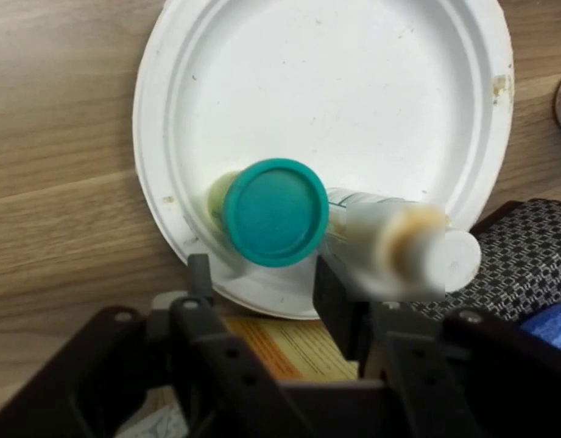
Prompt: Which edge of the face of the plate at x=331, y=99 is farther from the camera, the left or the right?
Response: the right edge

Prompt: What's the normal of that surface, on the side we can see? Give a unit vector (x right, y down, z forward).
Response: (0.37, 0.20, -0.91)

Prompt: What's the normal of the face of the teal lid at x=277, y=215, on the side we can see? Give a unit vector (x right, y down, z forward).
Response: (0.37, 0.17, -0.91)

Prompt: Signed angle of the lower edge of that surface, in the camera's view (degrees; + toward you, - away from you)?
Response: -10

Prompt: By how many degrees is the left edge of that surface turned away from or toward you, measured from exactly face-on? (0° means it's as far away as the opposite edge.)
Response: toward me by 22°

